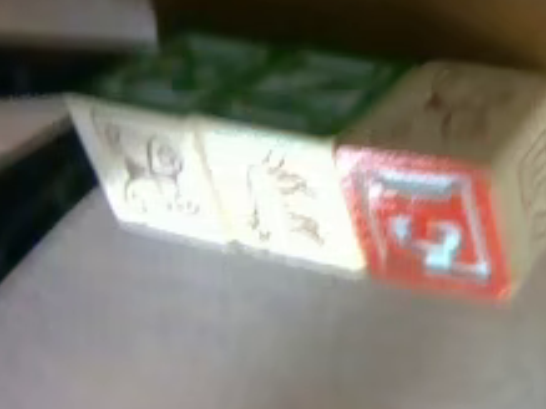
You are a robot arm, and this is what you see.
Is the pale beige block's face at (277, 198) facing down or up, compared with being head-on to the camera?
Down.

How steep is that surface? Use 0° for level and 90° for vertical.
3 degrees.

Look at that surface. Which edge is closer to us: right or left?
Right.

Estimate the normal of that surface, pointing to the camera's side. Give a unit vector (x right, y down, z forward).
x=-0.61, y=0.56, z=-0.57

